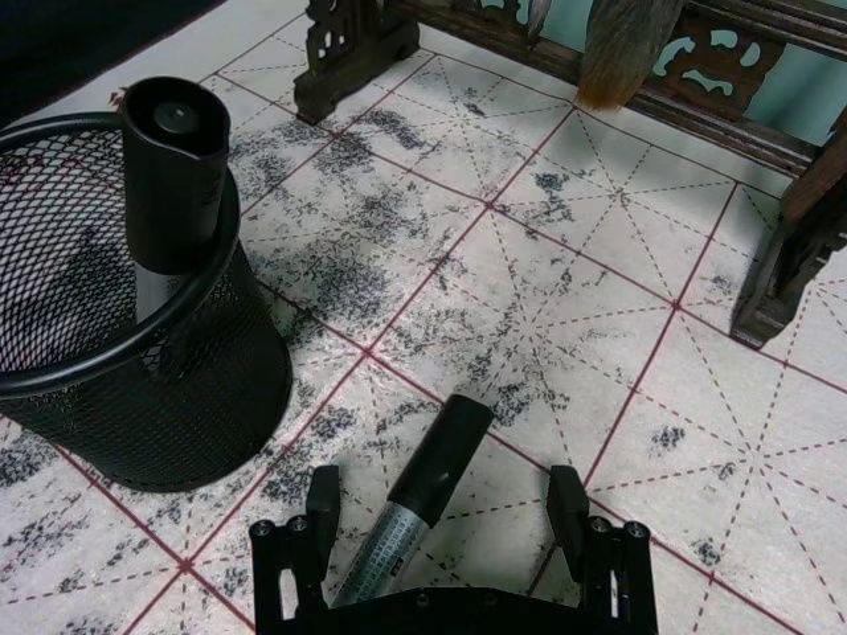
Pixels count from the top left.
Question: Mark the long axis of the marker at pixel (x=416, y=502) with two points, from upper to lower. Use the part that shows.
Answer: (x=476, y=400) and (x=349, y=616)

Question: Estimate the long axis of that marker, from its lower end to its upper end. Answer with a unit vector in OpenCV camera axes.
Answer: [0.52, -0.75, 0.41]

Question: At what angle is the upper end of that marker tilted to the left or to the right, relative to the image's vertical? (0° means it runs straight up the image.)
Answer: 30 deg right

